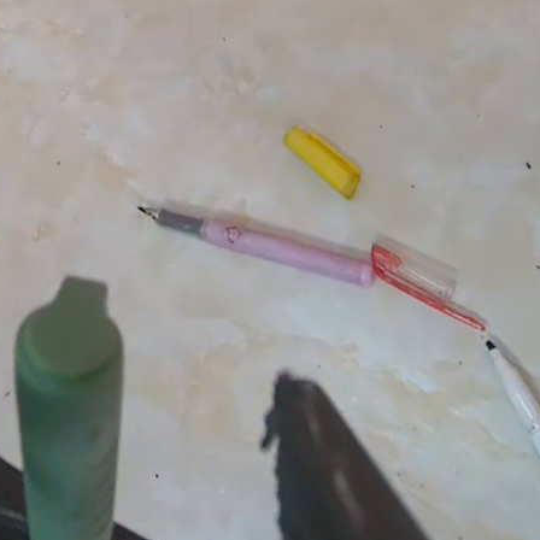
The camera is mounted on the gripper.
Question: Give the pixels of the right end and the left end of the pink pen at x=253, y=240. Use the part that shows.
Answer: x=376, y=274 and x=138, y=208

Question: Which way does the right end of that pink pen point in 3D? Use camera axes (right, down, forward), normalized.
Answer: (0.92, 0.22, -0.32)

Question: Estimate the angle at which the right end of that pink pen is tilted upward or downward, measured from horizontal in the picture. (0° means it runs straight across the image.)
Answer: 16 deg downward

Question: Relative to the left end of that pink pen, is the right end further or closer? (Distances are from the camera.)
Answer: closer

